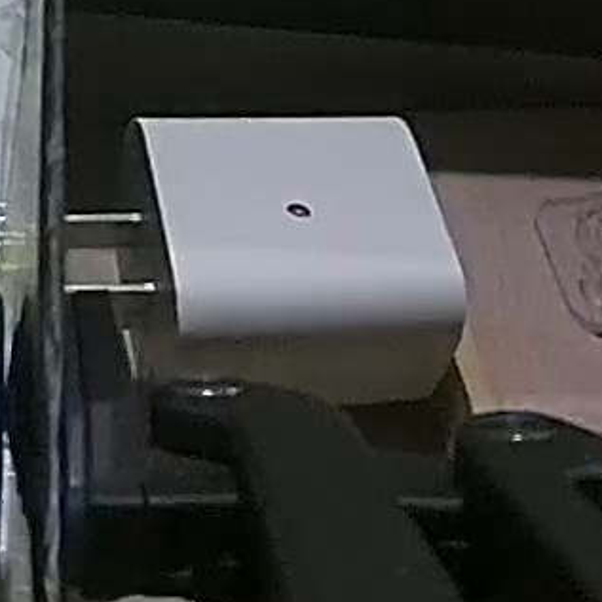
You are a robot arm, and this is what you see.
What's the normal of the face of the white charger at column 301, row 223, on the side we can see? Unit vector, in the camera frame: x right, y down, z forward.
(0.25, -0.59, -0.77)

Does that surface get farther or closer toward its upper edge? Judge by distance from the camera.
Farther

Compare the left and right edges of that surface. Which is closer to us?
Left

